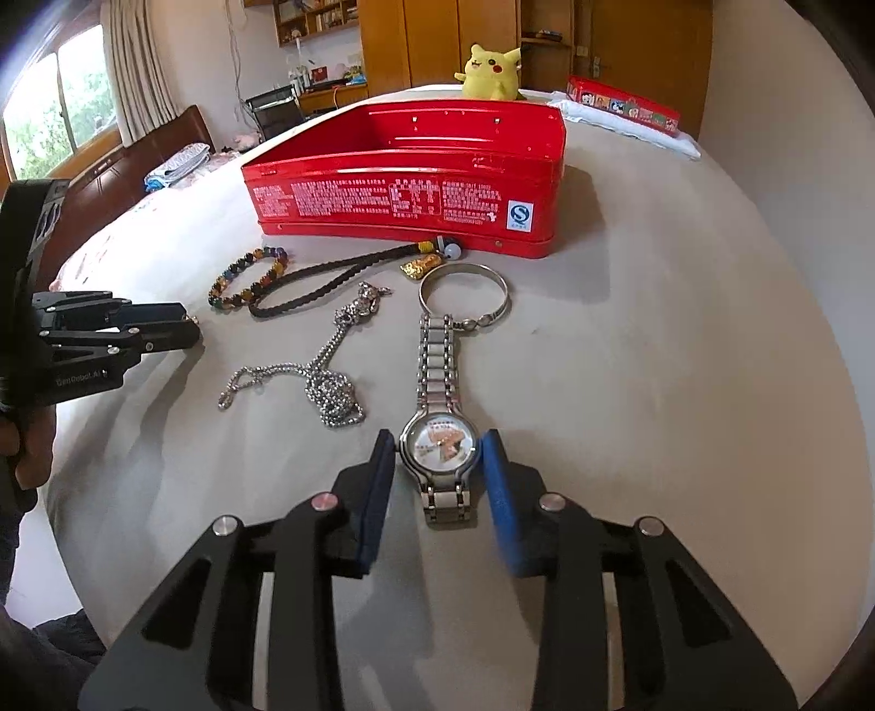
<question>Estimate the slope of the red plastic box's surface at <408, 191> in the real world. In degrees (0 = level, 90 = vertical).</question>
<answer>88 deg</answer>
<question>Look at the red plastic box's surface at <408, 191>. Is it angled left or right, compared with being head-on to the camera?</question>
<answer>left</answer>
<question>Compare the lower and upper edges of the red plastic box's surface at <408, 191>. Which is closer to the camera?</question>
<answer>upper</answer>
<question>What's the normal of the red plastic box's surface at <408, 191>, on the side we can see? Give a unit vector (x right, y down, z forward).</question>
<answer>x=-0.30, y=0.74, z=-0.60</answer>
